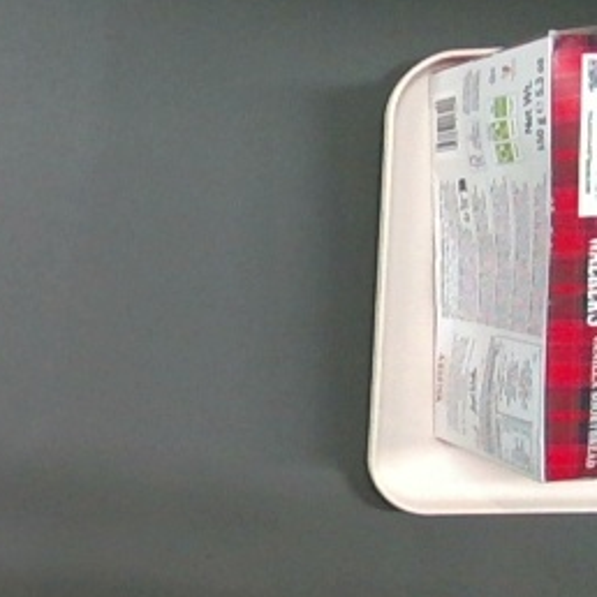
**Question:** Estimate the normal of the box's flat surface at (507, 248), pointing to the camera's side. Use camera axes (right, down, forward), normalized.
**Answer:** (-0.95, 0.06, -0.31)

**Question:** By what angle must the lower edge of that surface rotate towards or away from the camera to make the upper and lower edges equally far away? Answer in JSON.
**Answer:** {"turn": "towards", "degrees": 6}

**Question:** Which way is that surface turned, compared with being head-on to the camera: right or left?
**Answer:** Left

